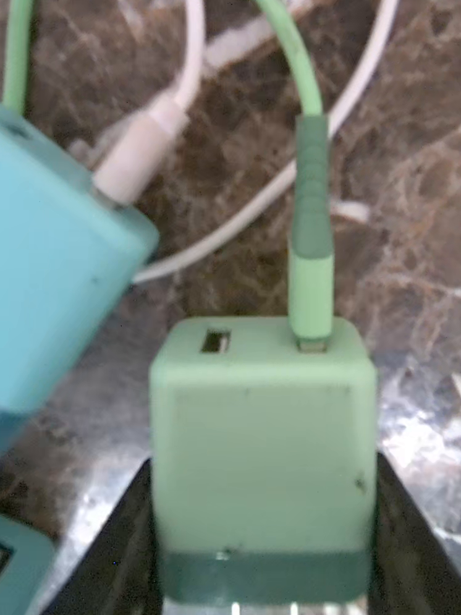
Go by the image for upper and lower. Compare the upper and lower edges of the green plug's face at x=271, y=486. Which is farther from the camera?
Lower.

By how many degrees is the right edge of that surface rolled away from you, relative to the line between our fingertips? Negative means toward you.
0

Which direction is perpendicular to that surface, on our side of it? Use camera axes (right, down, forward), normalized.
(-0.08, 0.25, -0.96)

